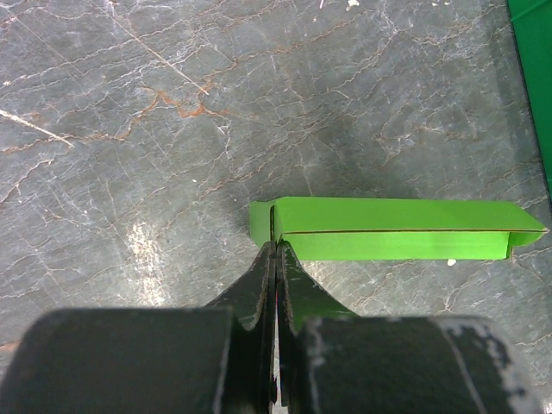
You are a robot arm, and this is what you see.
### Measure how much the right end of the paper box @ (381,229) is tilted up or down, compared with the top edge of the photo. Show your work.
Ends: right (547,233); left (249,226)
Result: Down by 1 deg

